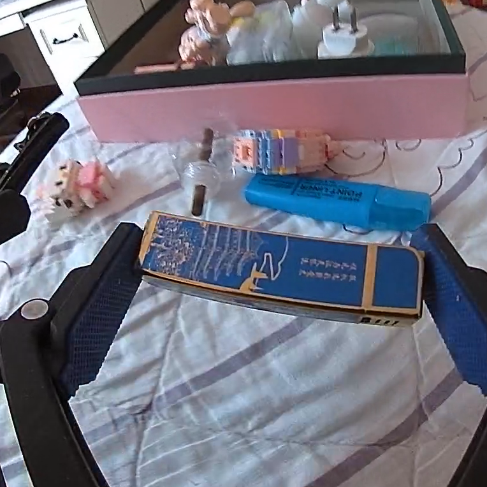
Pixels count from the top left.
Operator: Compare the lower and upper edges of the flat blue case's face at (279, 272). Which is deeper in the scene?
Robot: Upper
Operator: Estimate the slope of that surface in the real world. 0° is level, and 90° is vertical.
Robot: 14°
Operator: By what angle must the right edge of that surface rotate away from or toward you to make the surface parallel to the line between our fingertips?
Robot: Turn it away from me by 5°
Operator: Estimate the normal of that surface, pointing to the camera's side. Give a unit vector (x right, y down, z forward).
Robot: [-0.15, -0.38, -0.91]
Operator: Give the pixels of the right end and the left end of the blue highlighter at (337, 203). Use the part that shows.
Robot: (430, 218) and (244, 185)
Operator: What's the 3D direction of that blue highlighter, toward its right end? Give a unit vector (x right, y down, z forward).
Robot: [0.84, 0.24, -0.49]
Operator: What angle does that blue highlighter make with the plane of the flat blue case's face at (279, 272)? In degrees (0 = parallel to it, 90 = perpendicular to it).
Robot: 14°
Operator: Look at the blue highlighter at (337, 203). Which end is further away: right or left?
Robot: Left
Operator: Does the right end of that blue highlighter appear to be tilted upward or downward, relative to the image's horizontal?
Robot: Down
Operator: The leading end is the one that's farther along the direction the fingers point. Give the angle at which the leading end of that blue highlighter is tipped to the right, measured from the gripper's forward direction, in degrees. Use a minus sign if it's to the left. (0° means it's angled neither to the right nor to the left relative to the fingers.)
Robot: -61
